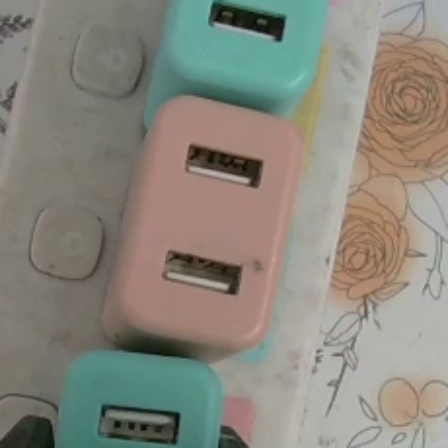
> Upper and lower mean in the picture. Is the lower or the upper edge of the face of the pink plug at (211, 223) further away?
The upper edge.
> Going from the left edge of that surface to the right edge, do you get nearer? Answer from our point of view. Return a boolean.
False
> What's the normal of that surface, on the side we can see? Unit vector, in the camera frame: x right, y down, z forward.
[0.17, -0.23, -0.96]
